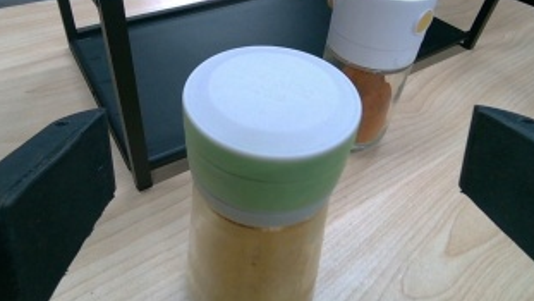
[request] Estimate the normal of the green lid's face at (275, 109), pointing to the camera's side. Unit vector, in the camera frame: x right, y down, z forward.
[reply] (0.07, -0.67, -0.74)
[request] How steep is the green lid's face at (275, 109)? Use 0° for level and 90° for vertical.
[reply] 1°.
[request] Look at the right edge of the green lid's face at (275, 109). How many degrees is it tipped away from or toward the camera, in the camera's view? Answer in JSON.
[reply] {"direction": "away", "degrees": 7}
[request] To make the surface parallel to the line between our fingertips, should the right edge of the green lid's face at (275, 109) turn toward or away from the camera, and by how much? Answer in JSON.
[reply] {"turn": "toward", "degrees": 2}
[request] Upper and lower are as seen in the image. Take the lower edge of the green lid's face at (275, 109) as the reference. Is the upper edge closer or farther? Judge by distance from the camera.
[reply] Farther.
